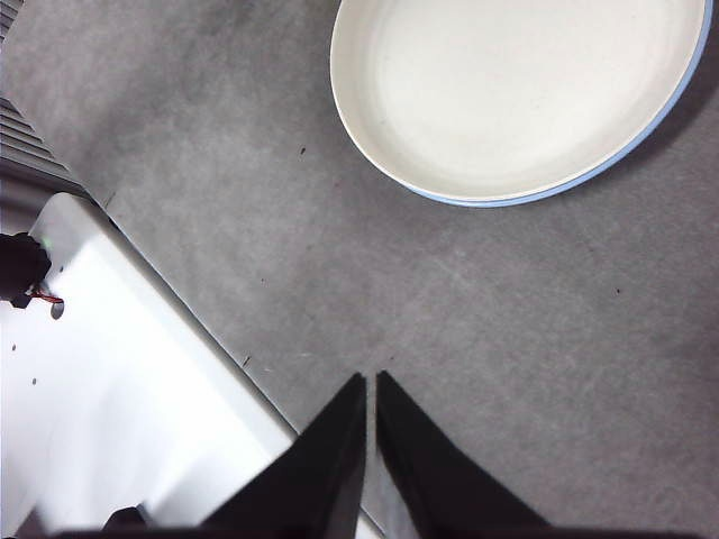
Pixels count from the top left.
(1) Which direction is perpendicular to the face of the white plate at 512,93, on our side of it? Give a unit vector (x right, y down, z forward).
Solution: [-0.49, -0.18, -0.85]
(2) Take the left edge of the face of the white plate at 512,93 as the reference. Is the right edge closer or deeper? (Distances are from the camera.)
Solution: Closer
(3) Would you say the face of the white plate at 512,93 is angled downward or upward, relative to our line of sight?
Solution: Up
